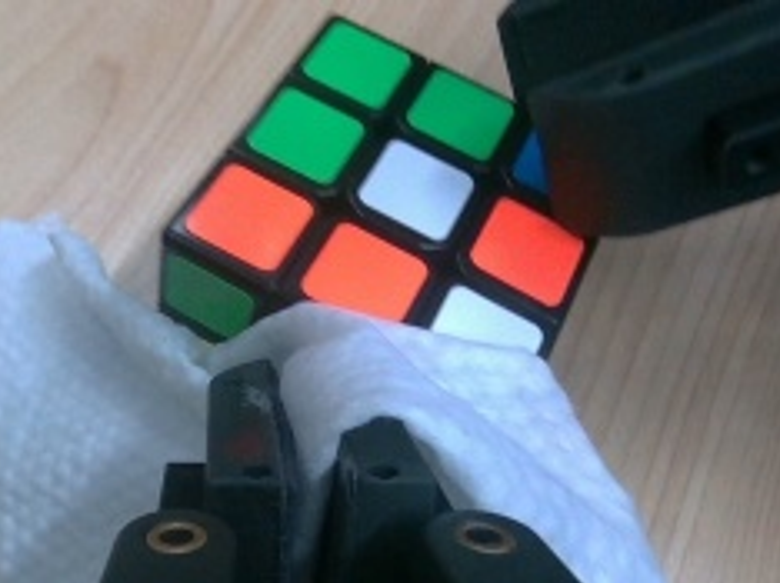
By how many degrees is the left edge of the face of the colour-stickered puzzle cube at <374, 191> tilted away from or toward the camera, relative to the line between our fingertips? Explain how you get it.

Normal (right, down, forward): x=0.28, y=-0.49, z=-0.83
Line between the fingertips: x=0.97, y=0.02, z=0.23
Result: toward by 4°

